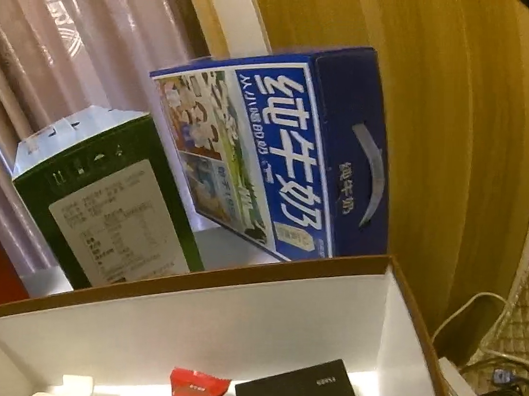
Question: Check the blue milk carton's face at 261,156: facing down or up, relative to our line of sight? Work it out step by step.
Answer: Normal (right, down, forward): (-0.76, 0.39, -0.53)
Result: down

